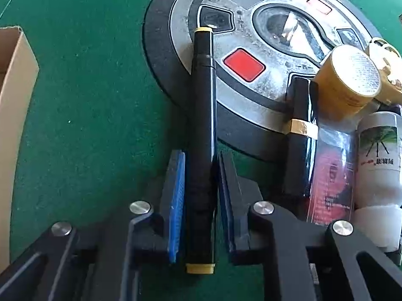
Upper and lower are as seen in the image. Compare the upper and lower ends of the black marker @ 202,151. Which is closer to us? Lower
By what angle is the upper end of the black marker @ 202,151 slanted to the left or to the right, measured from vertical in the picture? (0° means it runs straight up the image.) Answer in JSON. {"direction": "right", "degrees": 2}
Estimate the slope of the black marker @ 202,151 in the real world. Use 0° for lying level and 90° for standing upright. 1 degree
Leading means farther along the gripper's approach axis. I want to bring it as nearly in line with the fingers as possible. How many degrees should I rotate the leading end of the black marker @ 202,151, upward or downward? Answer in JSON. {"turn": "down", "degrees": 39}
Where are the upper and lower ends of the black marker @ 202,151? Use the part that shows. 205,25 and 198,274
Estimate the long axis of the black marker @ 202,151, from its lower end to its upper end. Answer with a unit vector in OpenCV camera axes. (0.03, -0.92, 0.38)
